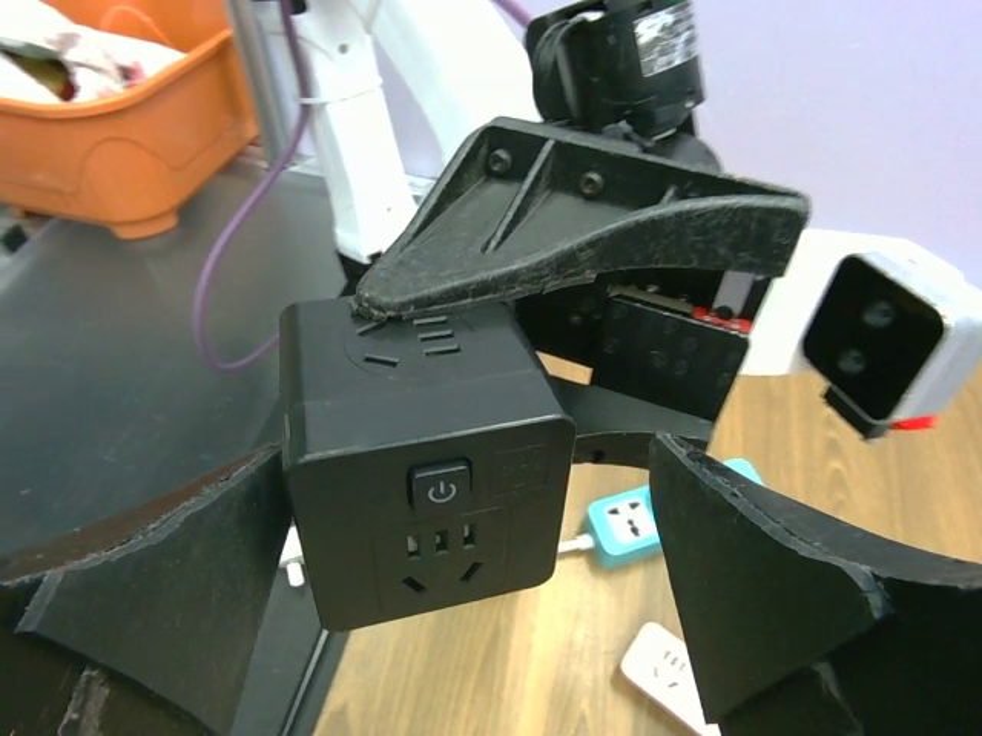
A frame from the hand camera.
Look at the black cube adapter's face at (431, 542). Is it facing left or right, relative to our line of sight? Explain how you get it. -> Normal (right, down, forward): (0.28, 0.54, -0.80)
Result: right
